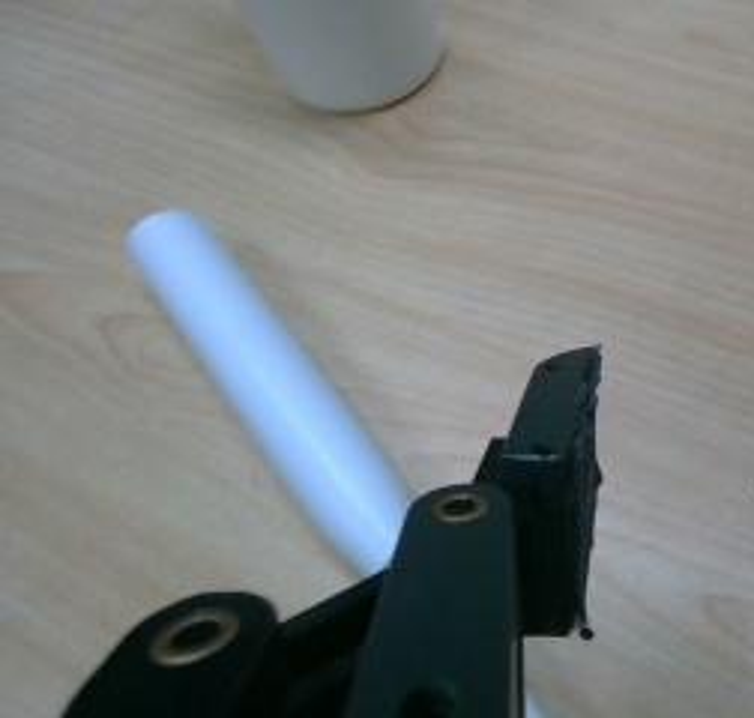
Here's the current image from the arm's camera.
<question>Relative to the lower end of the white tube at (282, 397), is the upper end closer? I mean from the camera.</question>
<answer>no</answer>
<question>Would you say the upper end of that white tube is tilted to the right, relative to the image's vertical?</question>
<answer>no</answer>
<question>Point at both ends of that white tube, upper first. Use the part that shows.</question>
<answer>(154, 215) and (396, 556)</answer>
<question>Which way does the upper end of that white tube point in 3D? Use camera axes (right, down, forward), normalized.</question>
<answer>x=-0.49, y=-0.62, z=0.61</answer>
